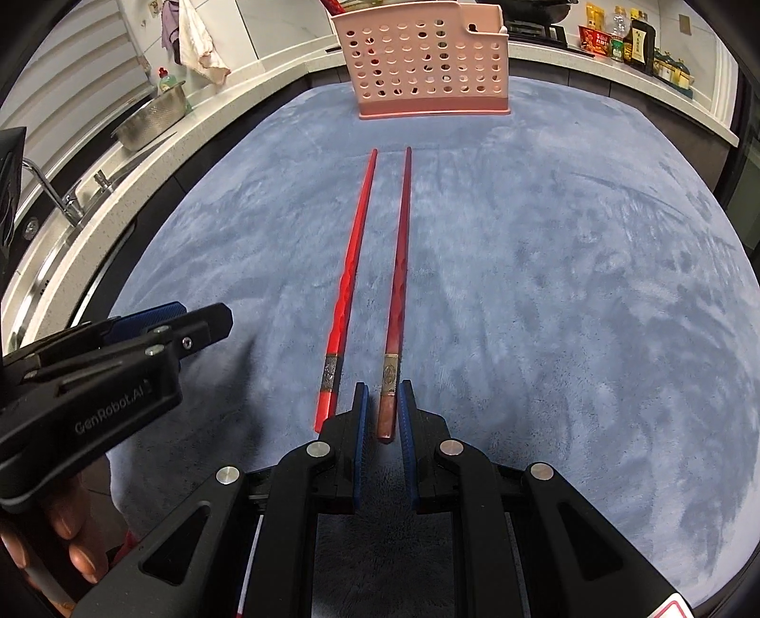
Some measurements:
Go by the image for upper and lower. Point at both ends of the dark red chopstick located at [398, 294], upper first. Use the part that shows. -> [409, 147] and [383, 442]
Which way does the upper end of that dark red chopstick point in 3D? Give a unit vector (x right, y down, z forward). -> [0.10, -0.84, 0.53]
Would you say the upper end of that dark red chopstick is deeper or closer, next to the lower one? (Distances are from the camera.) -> Deeper.
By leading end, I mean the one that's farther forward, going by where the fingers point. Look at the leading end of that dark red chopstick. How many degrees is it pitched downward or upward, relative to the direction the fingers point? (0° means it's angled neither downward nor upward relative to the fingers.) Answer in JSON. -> {"direction": "up", "degrees": 45}
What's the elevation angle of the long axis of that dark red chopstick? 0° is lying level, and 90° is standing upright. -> 1°.
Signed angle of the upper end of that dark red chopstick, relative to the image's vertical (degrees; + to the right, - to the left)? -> 5
